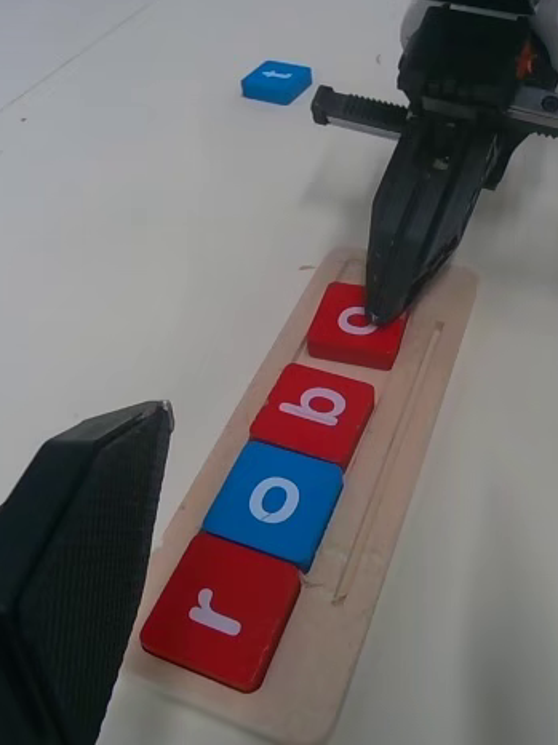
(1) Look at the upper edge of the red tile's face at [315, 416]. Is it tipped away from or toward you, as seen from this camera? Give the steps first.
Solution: Normal (right, down, forward): (-0.11, -0.65, -0.75)
Result: Away from me
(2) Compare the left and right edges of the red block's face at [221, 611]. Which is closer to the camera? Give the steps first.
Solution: Normal (right, down, forward): (-0.11, -0.63, -0.76)
Result: The right edge
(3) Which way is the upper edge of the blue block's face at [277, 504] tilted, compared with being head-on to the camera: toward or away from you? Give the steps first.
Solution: Normal (right, down, forward): (-0.11, -0.65, -0.75)
Result: Away from me
